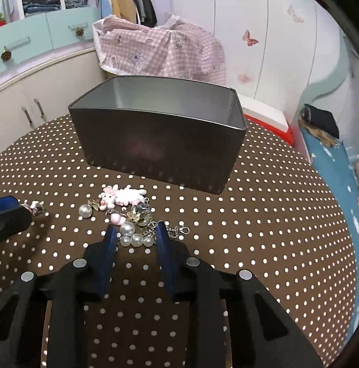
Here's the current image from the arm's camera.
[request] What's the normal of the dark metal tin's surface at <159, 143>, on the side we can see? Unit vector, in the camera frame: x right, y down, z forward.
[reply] x=-0.21, y=0.73, z=-0.65
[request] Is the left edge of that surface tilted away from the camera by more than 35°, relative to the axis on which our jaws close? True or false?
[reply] False
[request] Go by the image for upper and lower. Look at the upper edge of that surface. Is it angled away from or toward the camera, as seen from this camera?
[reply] Toward
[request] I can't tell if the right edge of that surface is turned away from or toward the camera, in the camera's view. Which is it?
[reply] Toward
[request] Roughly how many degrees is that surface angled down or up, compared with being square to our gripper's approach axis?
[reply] Down by 39°
